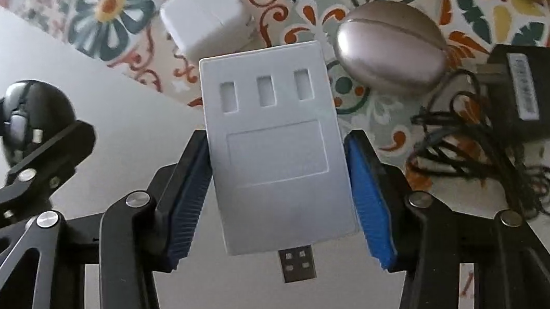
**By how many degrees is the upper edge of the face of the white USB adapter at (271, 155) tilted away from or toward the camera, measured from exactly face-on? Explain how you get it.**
Normal (right, down, forward): x=-0.05, y=-0.05, z=-1.00
Result: Away from the camera by 2°

